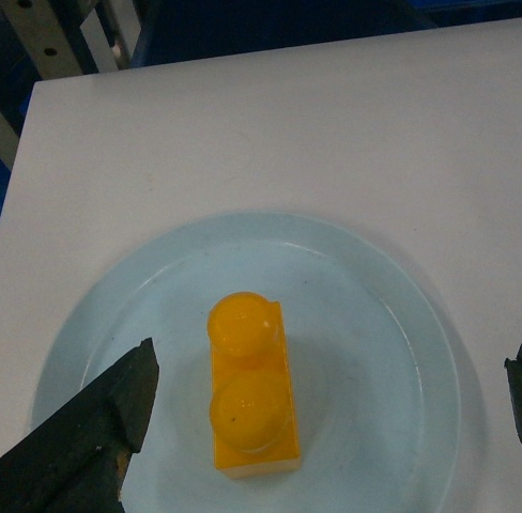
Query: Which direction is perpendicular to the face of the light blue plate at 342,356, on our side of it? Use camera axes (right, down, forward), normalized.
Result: x=-0.09, y=-0.56, z=-0.82
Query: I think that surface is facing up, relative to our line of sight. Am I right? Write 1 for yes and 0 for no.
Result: 1
